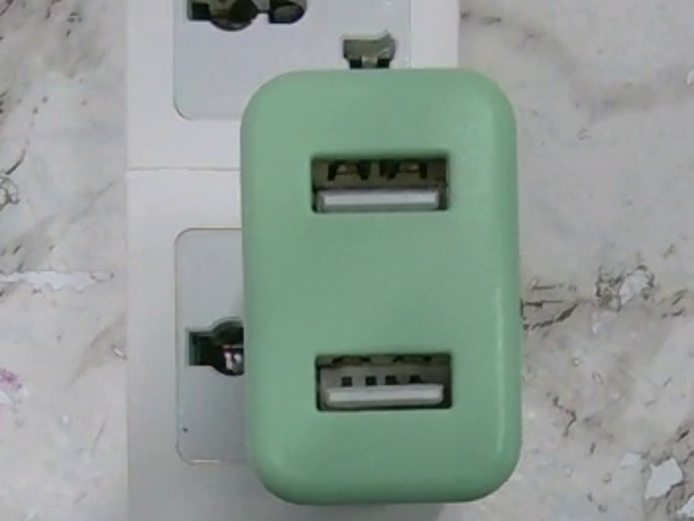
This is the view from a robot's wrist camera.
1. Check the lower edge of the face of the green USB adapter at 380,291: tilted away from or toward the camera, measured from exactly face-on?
toward
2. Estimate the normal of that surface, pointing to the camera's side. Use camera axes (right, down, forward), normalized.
x=-0.02, y=-0.20, z=-0.98
